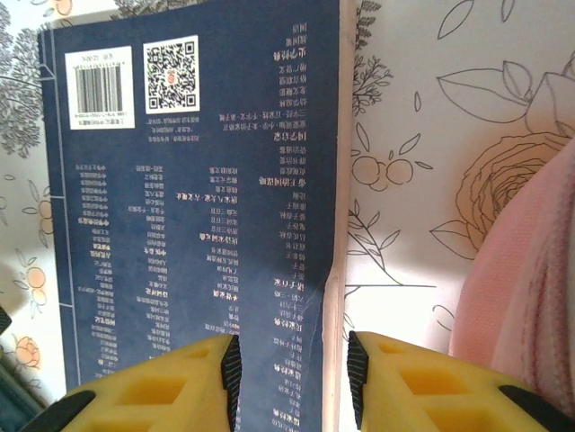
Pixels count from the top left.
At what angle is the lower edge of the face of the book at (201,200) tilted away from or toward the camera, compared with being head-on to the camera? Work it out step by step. Normal (right, down, forward): (-0.37, 0.13, -0.92)
Result: Away from the camera by 7°.
